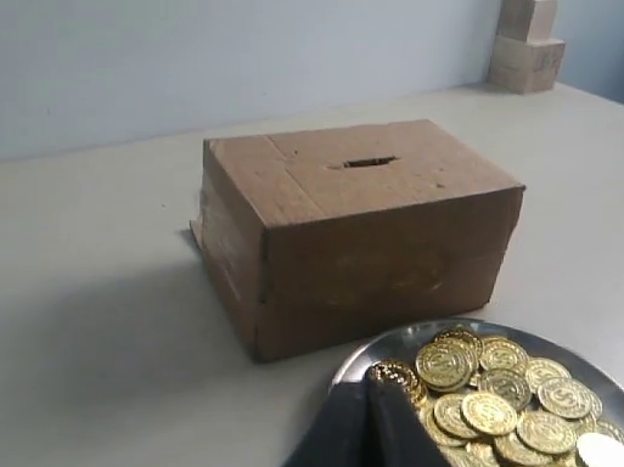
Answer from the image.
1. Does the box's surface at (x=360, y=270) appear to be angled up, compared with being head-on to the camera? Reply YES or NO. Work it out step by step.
Normal (right, down, forward): [0.40, 0.50, -0.77]
Result: NO
